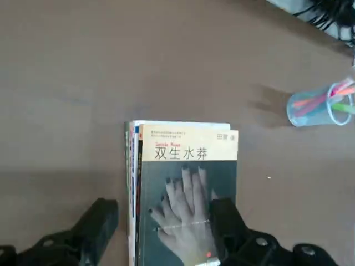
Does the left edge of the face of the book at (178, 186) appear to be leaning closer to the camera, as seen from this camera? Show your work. Normal (right, down, forward): x=0.41, y=-0.07, z=-0.91
Result: yes
